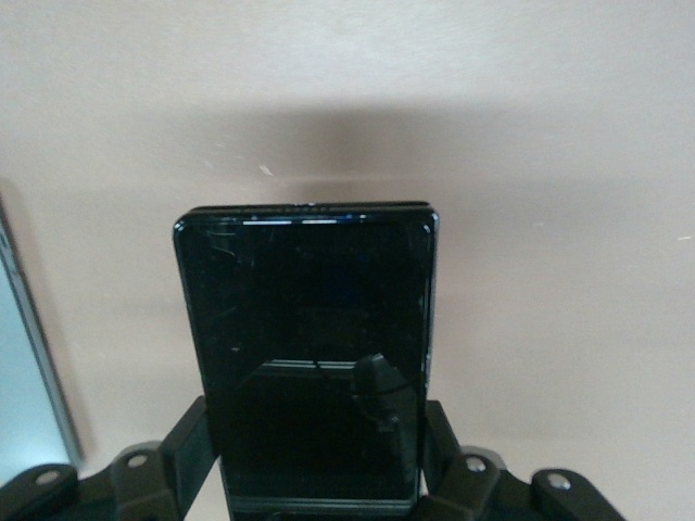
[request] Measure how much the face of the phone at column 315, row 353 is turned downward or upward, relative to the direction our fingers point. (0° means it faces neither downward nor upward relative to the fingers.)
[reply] Down by 14 degrees.
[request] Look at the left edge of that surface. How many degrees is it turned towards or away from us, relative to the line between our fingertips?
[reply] Away by 3 degrees.
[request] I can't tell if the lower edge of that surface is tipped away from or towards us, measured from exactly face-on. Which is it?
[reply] Away.
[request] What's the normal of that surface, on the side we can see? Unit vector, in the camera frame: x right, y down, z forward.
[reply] [-0.05, 0.35, -0.94]
